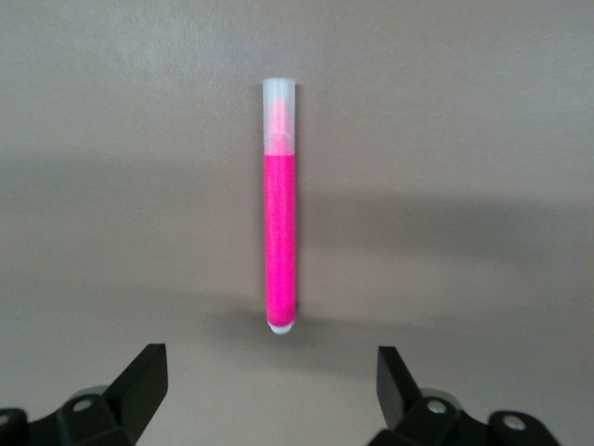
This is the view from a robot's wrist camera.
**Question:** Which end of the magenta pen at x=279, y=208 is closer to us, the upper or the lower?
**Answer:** Upper

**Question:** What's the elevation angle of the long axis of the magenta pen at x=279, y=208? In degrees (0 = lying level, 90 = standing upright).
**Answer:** 2 degrees

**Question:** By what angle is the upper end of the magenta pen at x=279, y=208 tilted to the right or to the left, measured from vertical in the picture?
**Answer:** Left by 1 degree

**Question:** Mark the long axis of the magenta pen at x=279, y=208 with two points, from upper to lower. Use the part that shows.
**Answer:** x=278, y=78 and x=281, y=334

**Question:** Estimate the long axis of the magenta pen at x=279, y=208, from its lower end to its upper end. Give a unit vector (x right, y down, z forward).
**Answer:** [0.00, -0.98, -0.20]

